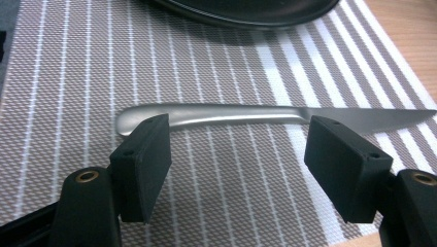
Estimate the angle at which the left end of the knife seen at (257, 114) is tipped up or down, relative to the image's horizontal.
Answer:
2 degrees up
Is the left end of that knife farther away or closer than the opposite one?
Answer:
closer
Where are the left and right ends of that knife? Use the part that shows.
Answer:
(115, 111) and (436, 119)
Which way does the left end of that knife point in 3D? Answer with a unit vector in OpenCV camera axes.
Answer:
(-0.97, -0.02, -0.24)
